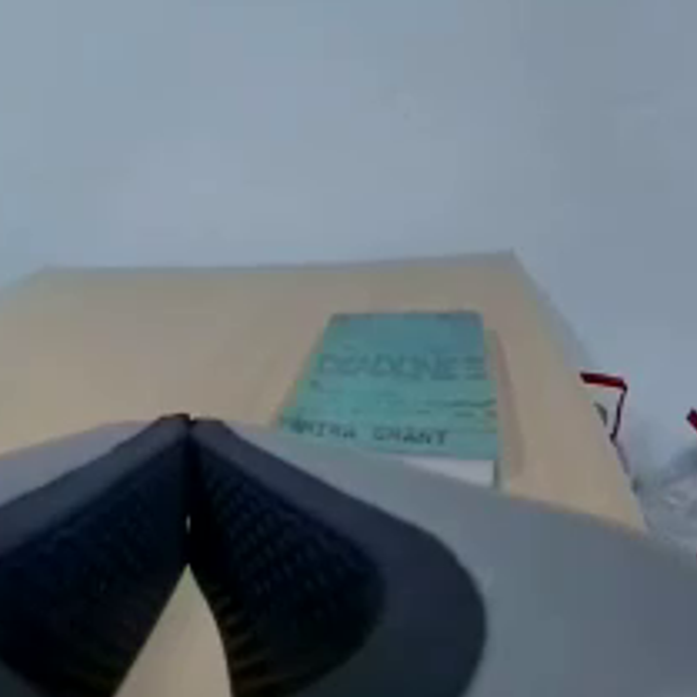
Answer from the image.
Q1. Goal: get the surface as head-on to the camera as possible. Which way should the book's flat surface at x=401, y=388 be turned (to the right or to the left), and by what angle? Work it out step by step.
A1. Normal (right, down, forward): (-0.07, -0.89, -0.45)
Result: turn it 3° to the right

